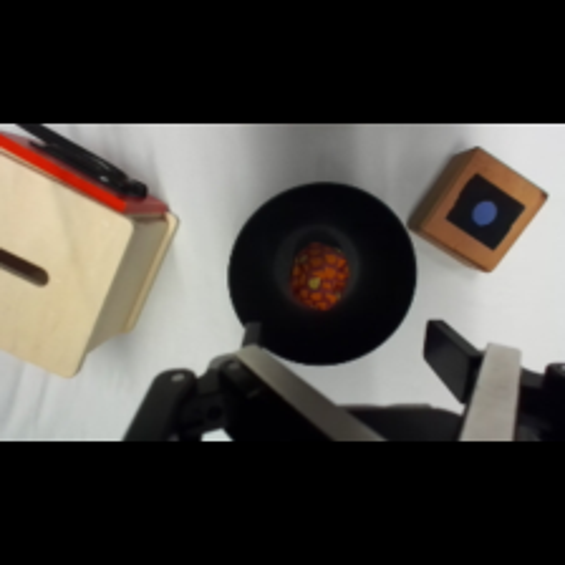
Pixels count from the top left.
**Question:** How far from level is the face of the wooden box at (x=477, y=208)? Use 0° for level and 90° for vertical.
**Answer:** 1°.

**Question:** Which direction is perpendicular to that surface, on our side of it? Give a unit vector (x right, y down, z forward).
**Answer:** x=-0.03, y=0.19, z=-0.98

